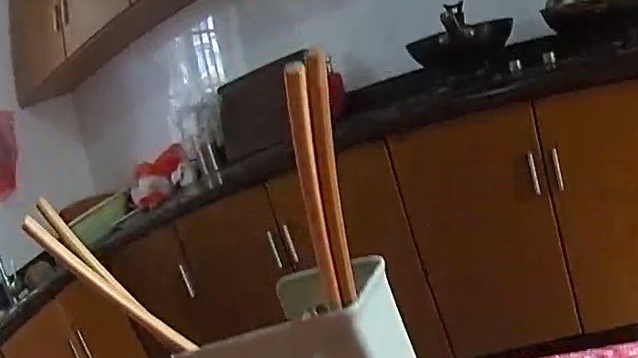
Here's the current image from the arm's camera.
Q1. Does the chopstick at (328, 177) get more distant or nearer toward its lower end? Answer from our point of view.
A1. more distant

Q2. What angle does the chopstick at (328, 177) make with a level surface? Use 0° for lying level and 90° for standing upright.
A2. 62°

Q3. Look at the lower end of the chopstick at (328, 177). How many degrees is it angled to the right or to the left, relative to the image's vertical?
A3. 8° to the right

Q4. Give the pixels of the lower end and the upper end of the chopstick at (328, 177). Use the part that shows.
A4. (351, 304) and (316, 48)

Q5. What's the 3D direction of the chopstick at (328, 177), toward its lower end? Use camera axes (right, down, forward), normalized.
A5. [0.16, 0.81, 0.56]

